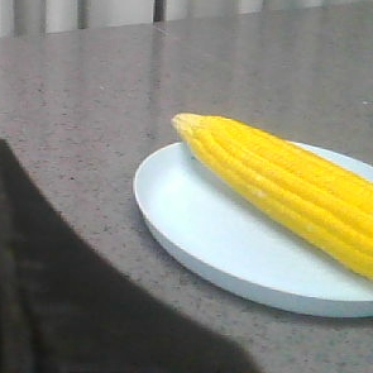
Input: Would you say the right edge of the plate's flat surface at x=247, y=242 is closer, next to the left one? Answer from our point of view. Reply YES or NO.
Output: NO
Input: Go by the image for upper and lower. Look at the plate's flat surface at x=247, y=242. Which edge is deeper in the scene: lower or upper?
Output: the upper edge
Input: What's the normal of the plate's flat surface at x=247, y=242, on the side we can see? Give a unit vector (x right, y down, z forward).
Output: (0.12, -0.85, -0.51)
